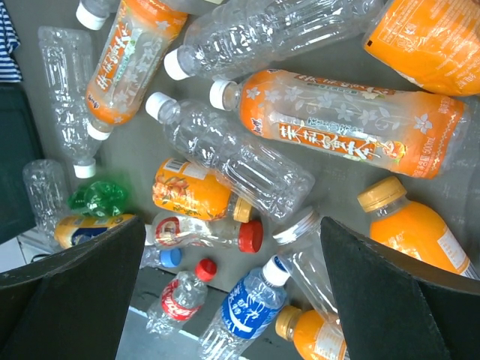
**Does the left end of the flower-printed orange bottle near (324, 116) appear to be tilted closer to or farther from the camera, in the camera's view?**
Farther from the camera.

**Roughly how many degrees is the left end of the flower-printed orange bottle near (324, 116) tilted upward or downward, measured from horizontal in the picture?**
Upward by 13 deg.

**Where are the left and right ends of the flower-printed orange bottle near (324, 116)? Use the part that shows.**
(210, 91) and (459, 147)

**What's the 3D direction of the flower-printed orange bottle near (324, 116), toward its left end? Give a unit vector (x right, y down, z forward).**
(-0.86, -0.30, 0.41)

